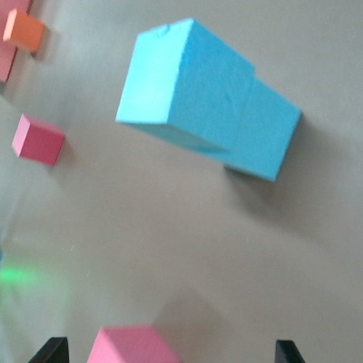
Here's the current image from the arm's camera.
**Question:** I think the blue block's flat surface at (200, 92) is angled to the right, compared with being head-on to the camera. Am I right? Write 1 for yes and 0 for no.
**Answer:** 1

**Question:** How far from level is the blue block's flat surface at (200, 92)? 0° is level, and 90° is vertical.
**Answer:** 89 degrees.

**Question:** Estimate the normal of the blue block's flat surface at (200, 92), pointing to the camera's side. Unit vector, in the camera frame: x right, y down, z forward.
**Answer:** (0.59, 0.22, -0.78)

